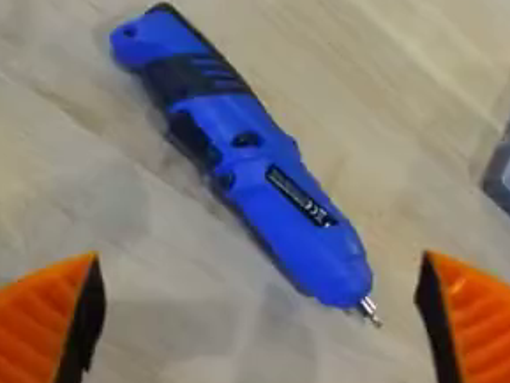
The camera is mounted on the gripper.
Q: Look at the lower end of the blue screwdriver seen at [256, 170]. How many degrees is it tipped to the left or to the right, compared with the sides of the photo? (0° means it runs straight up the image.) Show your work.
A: Ends: lower [373, 324]; upper [135, 10]
Result: 37 degrees right
